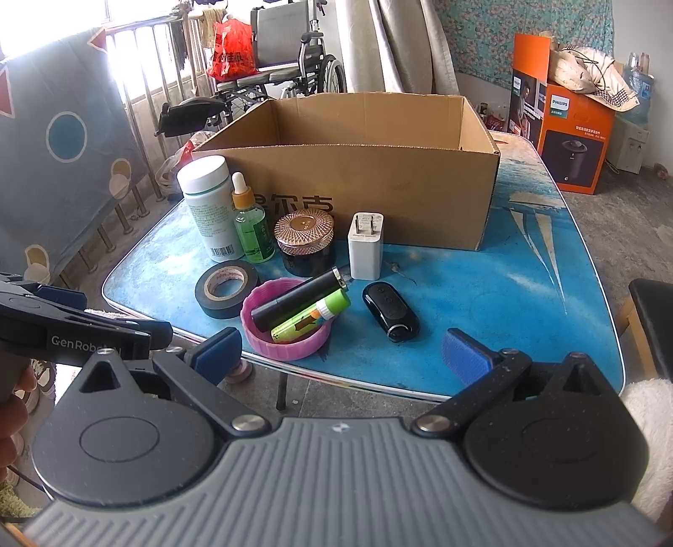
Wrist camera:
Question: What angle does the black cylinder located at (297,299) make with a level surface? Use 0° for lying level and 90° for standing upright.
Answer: 19°

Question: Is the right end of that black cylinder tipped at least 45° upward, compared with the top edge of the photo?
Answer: no

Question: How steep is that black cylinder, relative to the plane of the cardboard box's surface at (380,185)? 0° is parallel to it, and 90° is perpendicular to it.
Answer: 31°

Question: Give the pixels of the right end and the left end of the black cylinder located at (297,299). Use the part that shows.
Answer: (340,274) and (254,324)

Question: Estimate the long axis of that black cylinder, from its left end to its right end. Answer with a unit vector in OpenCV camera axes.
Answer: (0.86, -0.51, -0.06)

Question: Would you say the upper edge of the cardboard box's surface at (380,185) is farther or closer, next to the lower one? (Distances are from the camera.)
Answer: closer

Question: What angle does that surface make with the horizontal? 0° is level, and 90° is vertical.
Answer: 90°

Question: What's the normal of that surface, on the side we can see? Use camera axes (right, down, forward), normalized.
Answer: (-0.22, 0.70, -0.67)

